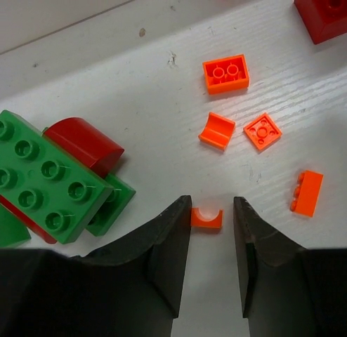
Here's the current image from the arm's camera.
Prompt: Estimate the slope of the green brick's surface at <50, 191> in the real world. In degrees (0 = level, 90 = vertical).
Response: 3°

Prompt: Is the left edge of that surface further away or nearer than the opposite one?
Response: Further away

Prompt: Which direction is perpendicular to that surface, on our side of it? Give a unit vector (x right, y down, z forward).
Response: (-0.19, -0.16, -0.97)

